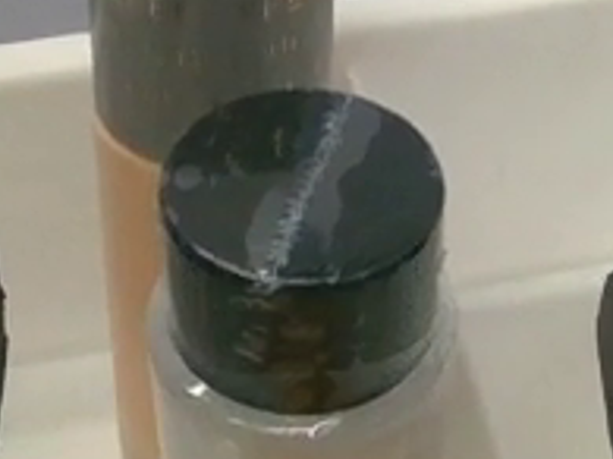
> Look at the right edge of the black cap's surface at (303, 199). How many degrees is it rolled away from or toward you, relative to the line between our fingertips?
3 degrees toward
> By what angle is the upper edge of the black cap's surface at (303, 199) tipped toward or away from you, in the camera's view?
44 degrees away
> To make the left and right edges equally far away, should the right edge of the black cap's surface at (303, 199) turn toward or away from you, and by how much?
turn it 5 degrees away from me
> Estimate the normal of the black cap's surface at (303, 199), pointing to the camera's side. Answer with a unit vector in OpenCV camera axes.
x=-0.06, y=-0.68, z=-0.73
